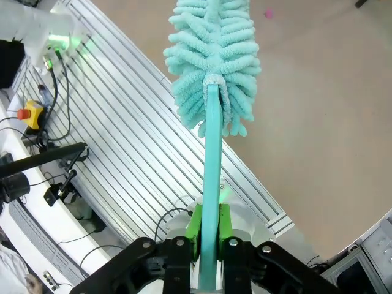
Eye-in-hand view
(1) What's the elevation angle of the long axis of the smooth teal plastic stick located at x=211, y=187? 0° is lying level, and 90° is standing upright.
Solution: 23 deg
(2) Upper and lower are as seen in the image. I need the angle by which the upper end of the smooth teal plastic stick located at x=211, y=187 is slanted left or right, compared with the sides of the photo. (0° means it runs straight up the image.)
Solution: 2 deg right
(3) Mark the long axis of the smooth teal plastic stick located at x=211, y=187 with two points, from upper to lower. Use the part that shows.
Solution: x=214, y=84 and x=206, y=290
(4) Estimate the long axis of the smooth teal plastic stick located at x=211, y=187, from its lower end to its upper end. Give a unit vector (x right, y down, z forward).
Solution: (0.04, -0.98, 0.18)
